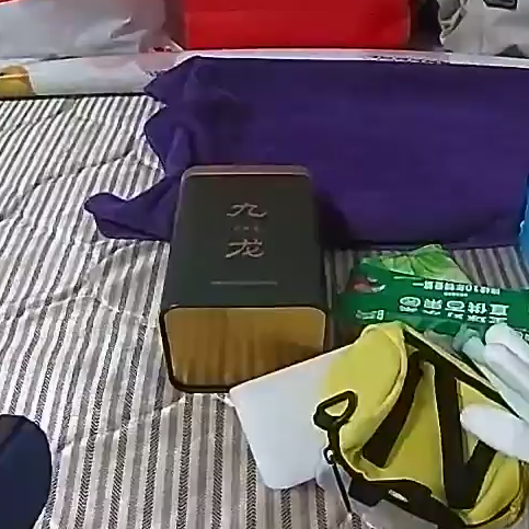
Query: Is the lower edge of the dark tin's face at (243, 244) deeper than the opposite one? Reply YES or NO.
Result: NO
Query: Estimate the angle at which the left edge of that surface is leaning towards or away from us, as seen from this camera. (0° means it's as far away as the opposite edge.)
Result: 3 deg away
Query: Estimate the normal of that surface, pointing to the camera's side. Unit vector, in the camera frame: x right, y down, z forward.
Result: [-0.02, -0.75, -0.66]
